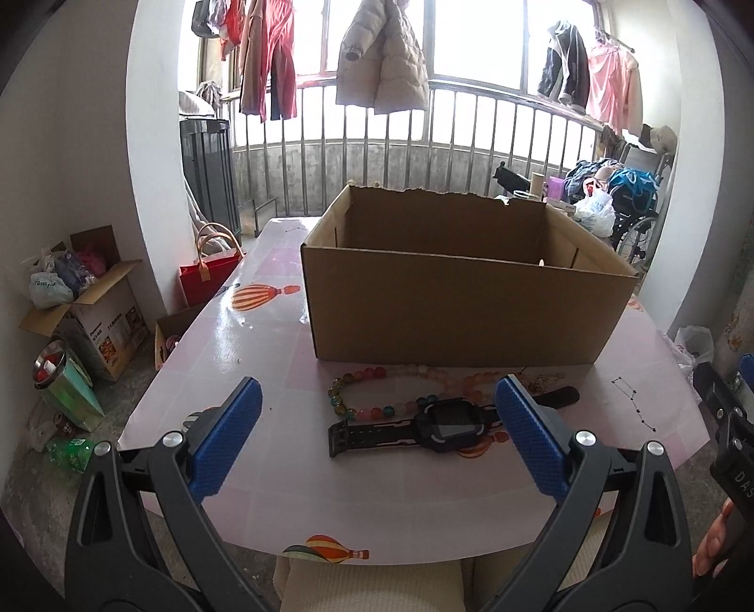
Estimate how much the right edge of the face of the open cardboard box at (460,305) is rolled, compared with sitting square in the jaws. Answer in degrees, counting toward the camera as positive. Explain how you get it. Normal (right, down, forward): [-0.07, 0.62, -0.79]
Line between the fingertips: [1.00, 0.01, 0.00]
Result: 4
